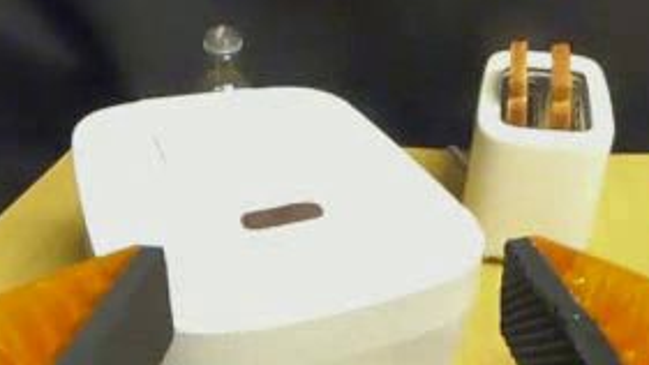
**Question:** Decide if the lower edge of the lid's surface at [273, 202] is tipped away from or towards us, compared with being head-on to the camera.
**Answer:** towards us

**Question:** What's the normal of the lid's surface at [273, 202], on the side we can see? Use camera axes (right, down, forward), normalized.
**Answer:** (0.00, -0.83, -0.55)

